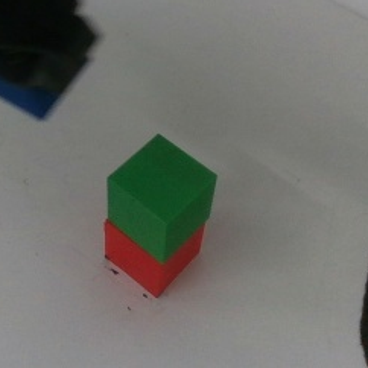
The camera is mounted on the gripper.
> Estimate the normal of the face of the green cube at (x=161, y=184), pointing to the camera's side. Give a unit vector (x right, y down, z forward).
(0.11, -0.54, -0.84)
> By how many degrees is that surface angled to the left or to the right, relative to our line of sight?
6° right
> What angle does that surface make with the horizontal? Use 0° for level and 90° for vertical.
1°
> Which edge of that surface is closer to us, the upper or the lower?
Lower
